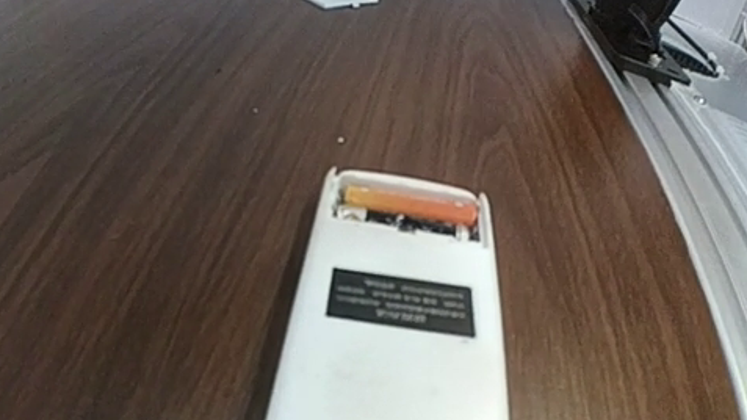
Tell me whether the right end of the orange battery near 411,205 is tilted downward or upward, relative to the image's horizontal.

Down

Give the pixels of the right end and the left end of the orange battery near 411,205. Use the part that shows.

478,217 and 344,195

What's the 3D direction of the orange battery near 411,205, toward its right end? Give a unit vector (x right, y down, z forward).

x=0.99, y=0.15, z=0.01

